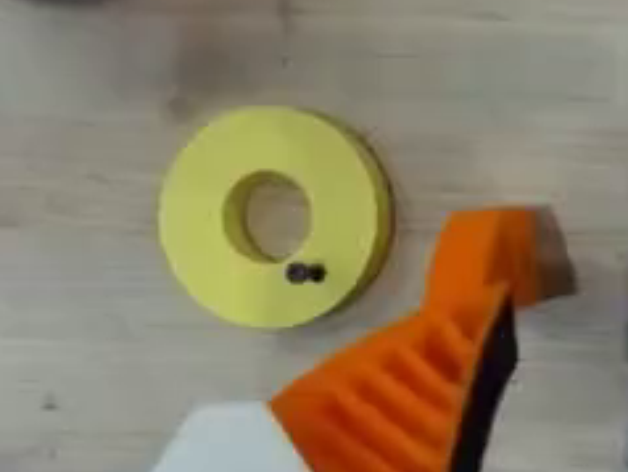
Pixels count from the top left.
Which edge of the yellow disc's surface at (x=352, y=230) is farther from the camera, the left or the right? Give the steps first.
Normal (right, down, forward): (-0.43, 0.02, -0.90)
Result: the left edge
